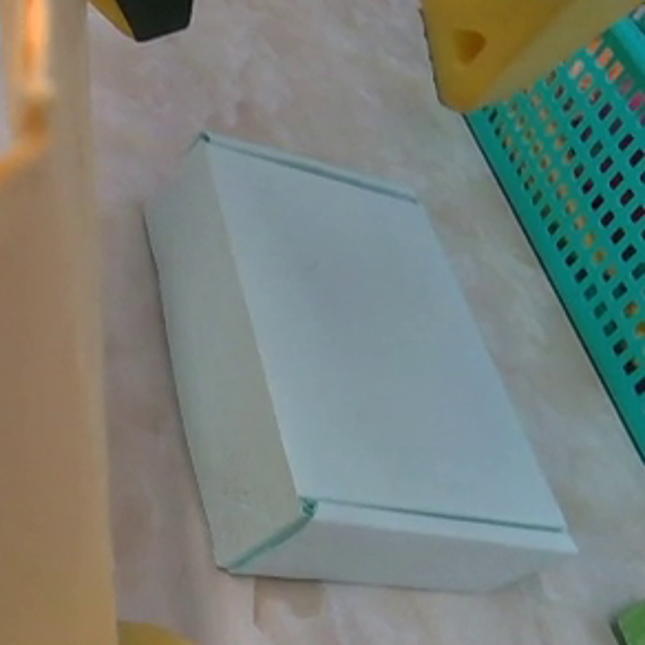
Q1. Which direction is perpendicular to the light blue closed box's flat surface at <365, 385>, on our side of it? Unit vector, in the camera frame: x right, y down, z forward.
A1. [0.56, -0.59, -0.58]

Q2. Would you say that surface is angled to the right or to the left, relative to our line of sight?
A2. right

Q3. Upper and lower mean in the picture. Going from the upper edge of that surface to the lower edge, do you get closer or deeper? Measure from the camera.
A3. closer

